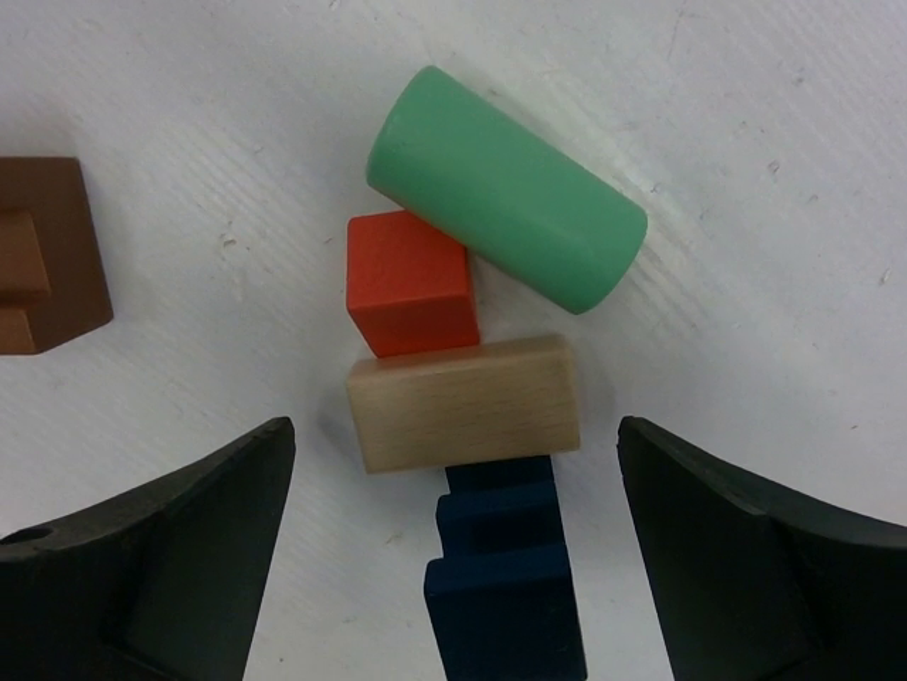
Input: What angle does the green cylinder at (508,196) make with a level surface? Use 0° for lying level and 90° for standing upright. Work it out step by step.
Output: Ends: right (619,280); left (392,109)
Axis, left to right (right, down, forward): x=0.81, y=0.57, z=0.13
Up: x=-0.07, y=0.32, z=-0.94
Result: 0 degrees.
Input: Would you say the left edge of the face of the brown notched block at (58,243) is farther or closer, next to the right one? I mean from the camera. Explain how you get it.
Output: Normal (right, down, forward): x=0.99, y=0.02, z=-0.10
Result: Closer.
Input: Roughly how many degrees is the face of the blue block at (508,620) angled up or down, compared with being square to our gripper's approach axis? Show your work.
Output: Normal (right, down, forward): x=-0.07, y=0.25, z=-0.97
Fingers: x=0.01, y=-0.76, z=0.65
Result: Up by 35 degrees.
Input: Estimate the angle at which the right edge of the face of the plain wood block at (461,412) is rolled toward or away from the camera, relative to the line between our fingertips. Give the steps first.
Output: Normal (right, down, forward): x=-0.07, y=0.28, z=-0.96
Line between the fingertips: x=1.00, y=0.00, z=-0.02
Result: Toward by 3 degrees.
